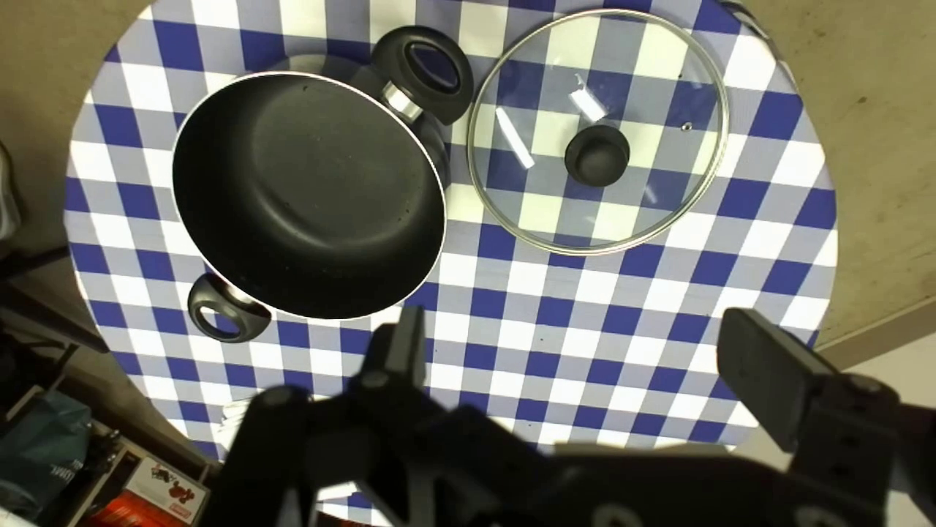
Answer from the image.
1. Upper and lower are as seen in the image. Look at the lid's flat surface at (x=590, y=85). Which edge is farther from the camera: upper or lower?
the lower edge
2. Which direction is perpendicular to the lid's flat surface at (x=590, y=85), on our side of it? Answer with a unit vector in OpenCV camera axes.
x=-0.07, y=0.55, z=-0.83
